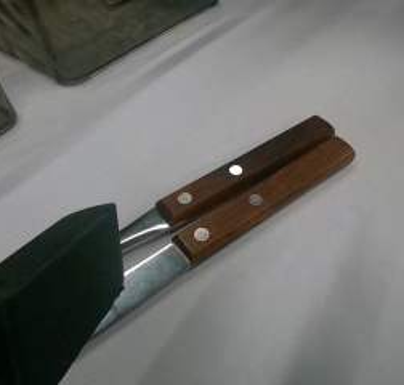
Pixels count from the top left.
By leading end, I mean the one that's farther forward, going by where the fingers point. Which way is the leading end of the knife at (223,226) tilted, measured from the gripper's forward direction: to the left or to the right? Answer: To the right
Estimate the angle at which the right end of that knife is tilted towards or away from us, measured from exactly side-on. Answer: Away from us by 19 degrees
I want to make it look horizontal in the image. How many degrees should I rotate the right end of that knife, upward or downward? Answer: Turn it downward by 34 degrees
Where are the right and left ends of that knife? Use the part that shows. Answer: (347,142) and (84,320)
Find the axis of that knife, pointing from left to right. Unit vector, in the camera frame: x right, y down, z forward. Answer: (0.82, -0.50, 0.28)
